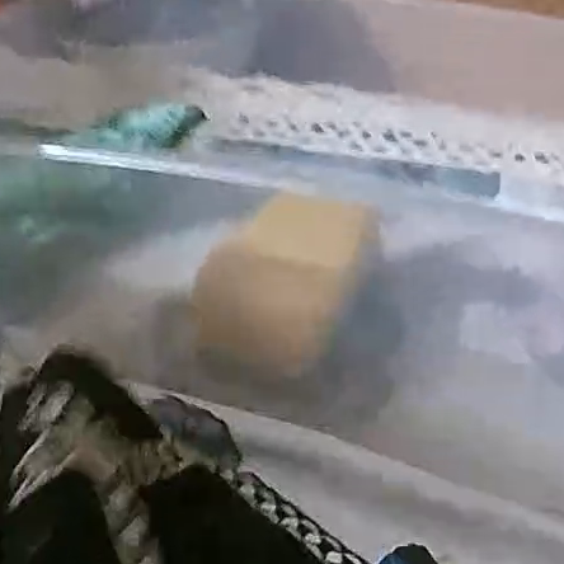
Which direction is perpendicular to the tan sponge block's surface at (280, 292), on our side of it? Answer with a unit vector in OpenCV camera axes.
(-0.38, 0.54, -0.75)
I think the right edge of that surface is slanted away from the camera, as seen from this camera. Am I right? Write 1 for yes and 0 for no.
0
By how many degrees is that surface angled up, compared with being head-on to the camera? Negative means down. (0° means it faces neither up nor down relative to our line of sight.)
-37
